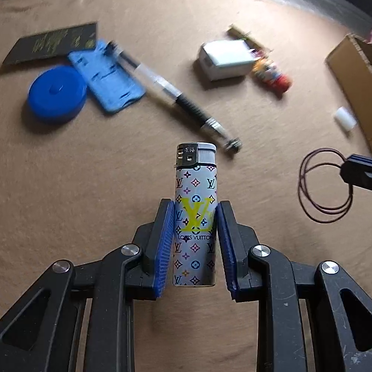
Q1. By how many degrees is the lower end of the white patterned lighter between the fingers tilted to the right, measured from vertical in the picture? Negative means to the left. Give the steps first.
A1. Ends: lower (192, 287); upper (198, 142)
Result: -3

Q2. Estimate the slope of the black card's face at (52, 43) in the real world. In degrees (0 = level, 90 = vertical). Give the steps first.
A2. Normal (right, down, forward): x=0.17, y=-0.32, z=-0.93
Up: x=0.24, y=-0.25, z=-0.94
Result: 6 deg.

